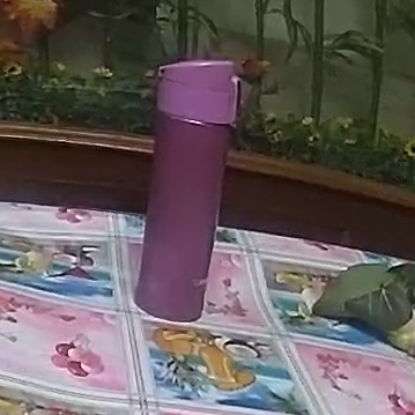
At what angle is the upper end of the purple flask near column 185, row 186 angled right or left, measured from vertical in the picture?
Right by 8°
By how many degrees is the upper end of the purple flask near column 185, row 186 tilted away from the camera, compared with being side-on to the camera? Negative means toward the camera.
-14
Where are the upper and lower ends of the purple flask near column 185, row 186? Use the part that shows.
column 198, row 54 and column 163, row 318
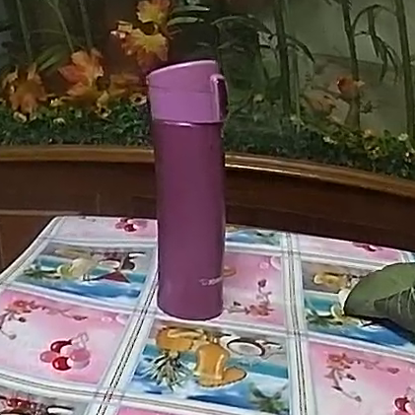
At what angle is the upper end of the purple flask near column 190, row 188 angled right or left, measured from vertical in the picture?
Left by 1°
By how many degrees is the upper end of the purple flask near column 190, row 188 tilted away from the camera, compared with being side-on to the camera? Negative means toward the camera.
-14
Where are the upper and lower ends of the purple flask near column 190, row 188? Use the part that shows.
column 182, row 57 and column 187, row 320
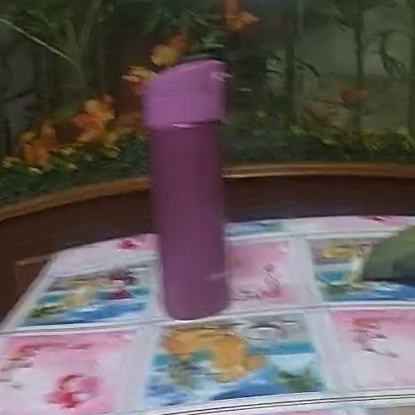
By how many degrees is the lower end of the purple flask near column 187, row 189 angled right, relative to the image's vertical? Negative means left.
4
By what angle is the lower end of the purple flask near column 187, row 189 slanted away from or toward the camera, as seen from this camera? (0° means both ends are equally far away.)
Away by 13°
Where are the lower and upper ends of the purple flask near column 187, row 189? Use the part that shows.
column 198, row 318 and column 181, row 62
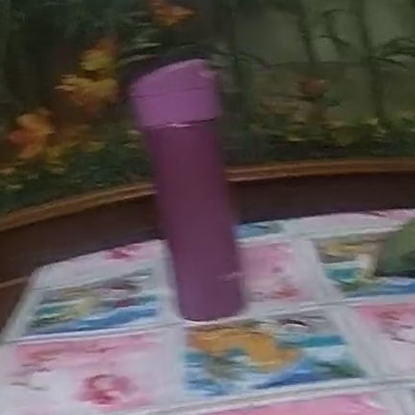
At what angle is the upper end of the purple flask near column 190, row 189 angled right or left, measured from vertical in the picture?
Left by 11°
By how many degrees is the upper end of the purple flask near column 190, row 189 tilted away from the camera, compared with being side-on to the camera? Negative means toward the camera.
-12
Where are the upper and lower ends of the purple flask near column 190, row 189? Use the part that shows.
column 163, row 63 and column 214, row 319
